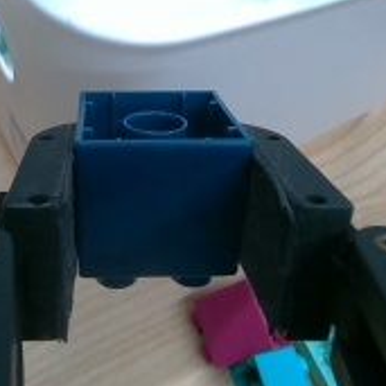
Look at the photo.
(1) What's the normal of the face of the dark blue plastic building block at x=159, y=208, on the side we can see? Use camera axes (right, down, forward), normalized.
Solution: x=0.17, y=0.41, z=-0.89
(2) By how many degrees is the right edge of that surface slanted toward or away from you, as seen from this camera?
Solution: 7 degrees away
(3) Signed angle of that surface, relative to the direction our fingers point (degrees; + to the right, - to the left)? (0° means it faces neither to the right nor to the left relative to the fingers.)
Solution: 0
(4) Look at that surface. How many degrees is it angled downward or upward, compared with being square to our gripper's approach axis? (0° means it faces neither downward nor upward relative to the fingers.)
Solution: 1 degree down
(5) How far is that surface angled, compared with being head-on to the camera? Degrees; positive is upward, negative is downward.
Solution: -27
